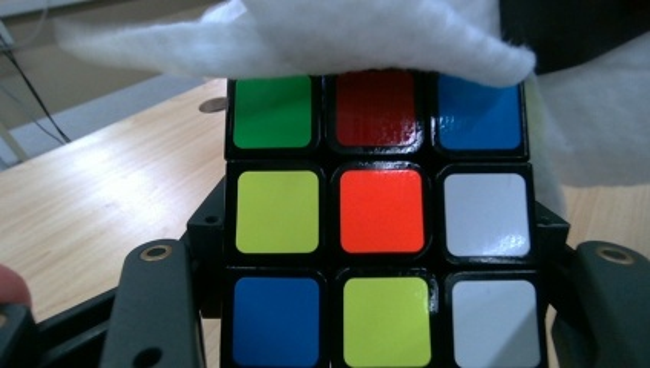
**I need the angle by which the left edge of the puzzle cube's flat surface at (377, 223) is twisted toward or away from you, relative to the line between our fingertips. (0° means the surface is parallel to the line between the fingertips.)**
4 deg away from me

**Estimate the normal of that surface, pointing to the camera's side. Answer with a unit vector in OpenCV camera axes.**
[-0.07, -0.14, -0.99]

